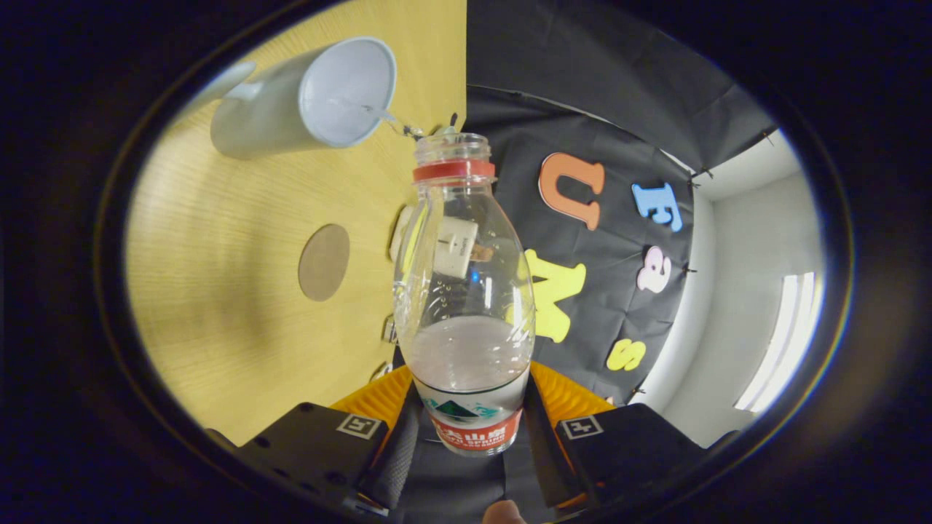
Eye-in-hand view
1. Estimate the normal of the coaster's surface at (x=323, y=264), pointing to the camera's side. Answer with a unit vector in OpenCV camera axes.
x=0.99, y=0.15, z=-0.08
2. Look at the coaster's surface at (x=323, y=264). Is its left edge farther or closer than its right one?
Closer.
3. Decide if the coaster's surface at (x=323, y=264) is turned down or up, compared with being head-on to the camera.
Down.
